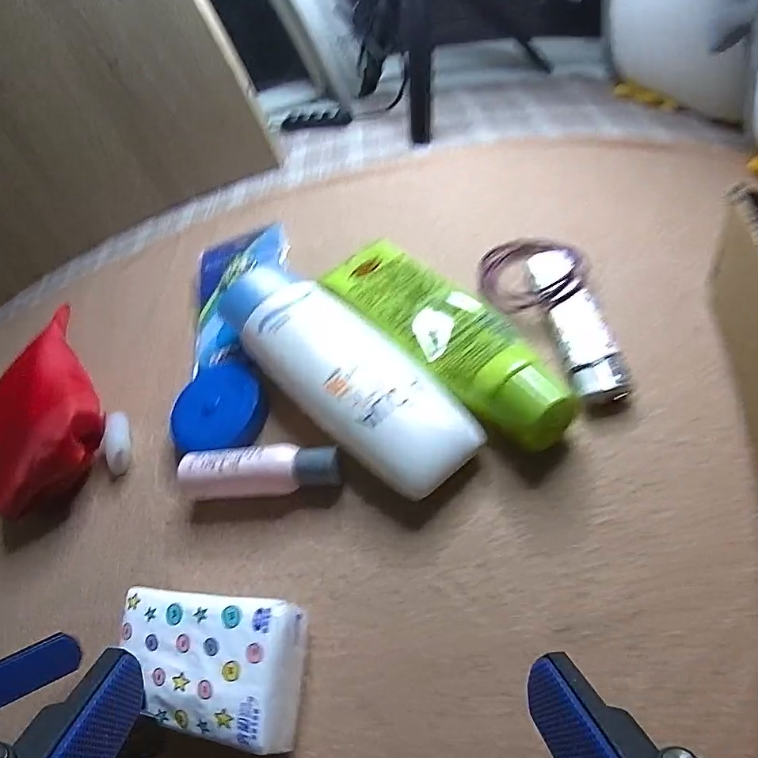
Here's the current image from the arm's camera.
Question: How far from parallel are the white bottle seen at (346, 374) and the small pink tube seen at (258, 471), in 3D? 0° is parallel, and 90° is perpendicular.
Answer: 49°

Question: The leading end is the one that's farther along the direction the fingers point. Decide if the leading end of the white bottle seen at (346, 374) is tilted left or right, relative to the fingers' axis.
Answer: left

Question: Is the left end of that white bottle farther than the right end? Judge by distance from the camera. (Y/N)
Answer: Y

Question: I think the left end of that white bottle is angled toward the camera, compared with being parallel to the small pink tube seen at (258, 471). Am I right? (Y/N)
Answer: N

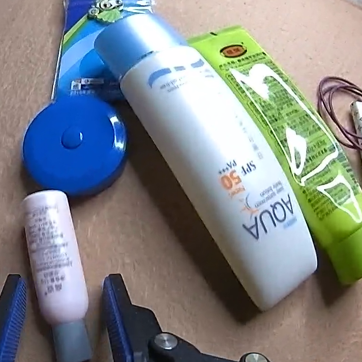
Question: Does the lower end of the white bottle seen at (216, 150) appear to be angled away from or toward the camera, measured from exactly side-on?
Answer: toward

